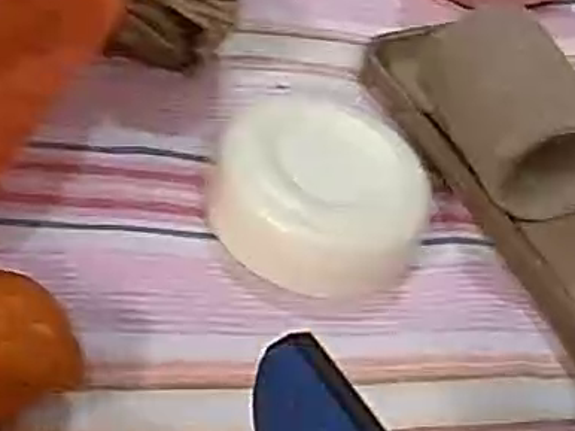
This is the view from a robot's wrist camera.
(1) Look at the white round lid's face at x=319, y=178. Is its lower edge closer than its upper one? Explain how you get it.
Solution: Normal (right, down, forward): x=0.29, y=-0.63, z=-0.72
Result: yes
